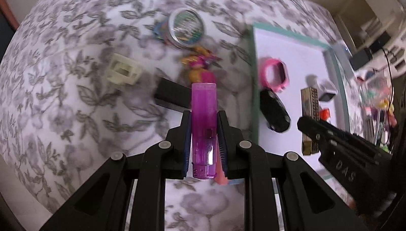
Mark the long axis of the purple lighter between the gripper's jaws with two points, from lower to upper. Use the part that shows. (204, 179) and (202, 83)
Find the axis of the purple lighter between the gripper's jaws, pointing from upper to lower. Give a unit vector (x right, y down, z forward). x=0.02, y=1.00, z=0.07
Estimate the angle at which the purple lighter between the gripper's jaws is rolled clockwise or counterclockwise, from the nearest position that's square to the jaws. Counterclockwise by 1 degree.
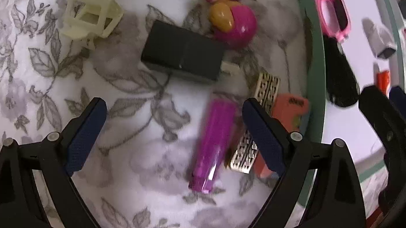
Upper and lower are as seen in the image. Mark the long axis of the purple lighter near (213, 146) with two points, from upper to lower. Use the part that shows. (226, 99) and (198, 192)
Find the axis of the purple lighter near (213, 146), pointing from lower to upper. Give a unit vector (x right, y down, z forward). x=0.23, y=-0.97, z=-0.05
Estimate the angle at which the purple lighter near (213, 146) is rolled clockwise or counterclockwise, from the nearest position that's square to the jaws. Clockwise by 17 degrees.
